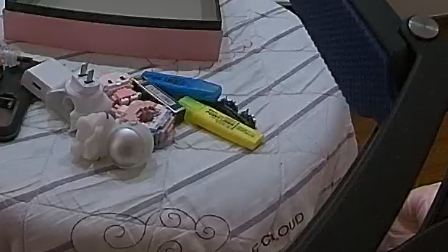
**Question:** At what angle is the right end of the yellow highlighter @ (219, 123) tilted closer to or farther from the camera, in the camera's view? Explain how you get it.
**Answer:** Ends: right (261, 144); left (177, 101)
Axis, left to right (right, down, forward): [0.81, 0.48, -0.33]
Result: 20° closer

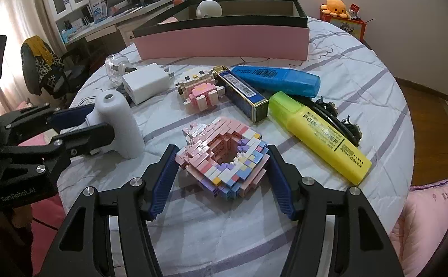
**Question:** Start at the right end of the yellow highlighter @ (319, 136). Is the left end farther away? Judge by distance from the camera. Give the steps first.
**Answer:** Ends: left (270, 98); right (365, 175)
Axis, right to left (right, down, forward): [-0.52, -0.64, 0.56]
Result: yes

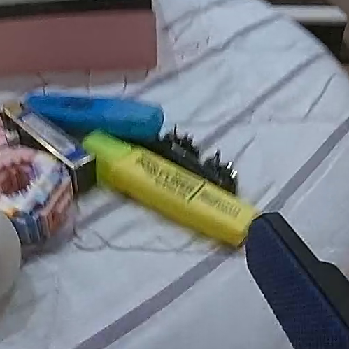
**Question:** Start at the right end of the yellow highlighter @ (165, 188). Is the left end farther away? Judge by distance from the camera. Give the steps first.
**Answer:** Ends: left (81, 144); right (249, 230)
Axis, right to left (right, down, forward): [-0.84, -0.41, 0.36]
Result: yes

